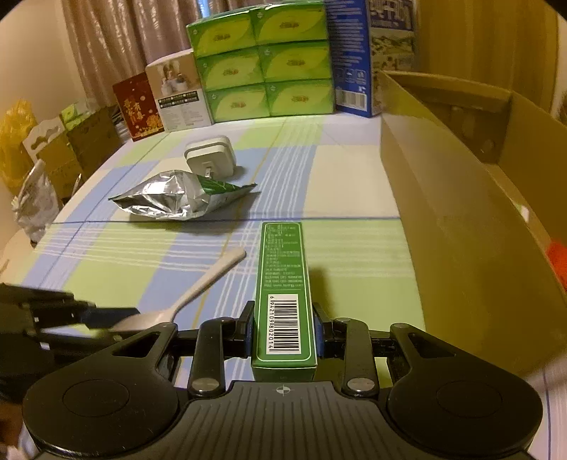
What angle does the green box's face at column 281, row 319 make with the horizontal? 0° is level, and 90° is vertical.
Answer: 9 degrees.
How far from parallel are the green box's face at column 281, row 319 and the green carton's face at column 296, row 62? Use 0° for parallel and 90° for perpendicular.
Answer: 81 degrees.
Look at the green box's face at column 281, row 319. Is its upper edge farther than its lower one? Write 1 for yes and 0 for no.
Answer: 1
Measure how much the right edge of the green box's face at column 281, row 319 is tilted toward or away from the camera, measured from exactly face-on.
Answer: Toward the camera by 2 degrees.
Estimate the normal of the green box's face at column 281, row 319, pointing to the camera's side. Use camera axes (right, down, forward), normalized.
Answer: [-0.03, -0.79, -0.61]
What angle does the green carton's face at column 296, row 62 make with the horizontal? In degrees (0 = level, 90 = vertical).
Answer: 89 degrees.
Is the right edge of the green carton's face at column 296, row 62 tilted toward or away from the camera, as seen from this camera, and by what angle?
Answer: Toward the camera by 7 degrees.
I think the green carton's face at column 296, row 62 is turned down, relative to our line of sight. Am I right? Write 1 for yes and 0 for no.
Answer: 1
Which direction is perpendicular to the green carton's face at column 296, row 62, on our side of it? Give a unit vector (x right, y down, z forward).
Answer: [-0.15, 0.72, -0.68]
